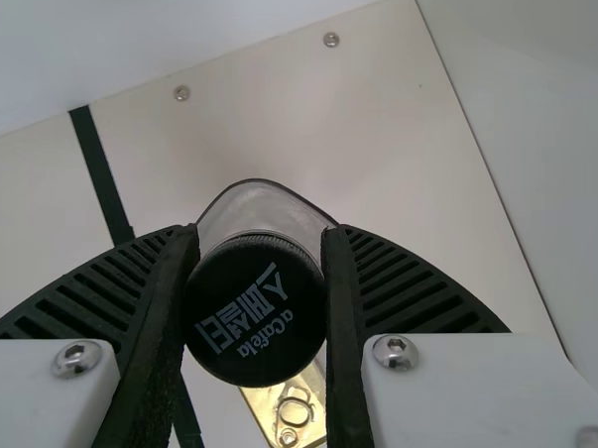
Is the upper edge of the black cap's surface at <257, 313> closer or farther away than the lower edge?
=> closer
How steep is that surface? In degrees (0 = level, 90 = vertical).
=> 12°
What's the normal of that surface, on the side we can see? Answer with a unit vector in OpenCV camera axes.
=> (0.03, 0.15, -0.99)
